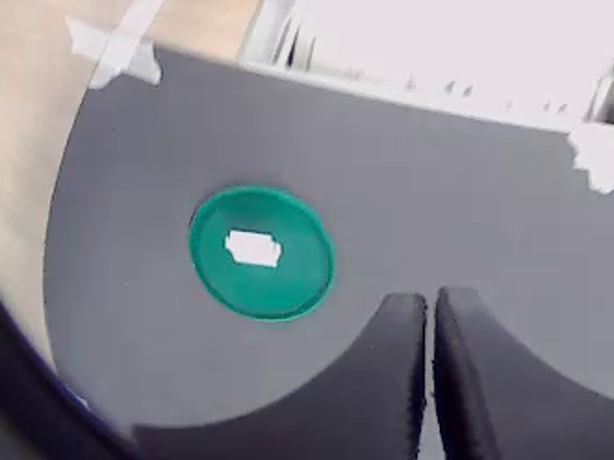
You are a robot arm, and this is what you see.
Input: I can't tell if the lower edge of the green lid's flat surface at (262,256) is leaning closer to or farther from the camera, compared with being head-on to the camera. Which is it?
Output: closer to the camera
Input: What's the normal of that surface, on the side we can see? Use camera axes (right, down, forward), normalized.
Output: [-0.03, -0.31, -0.95]
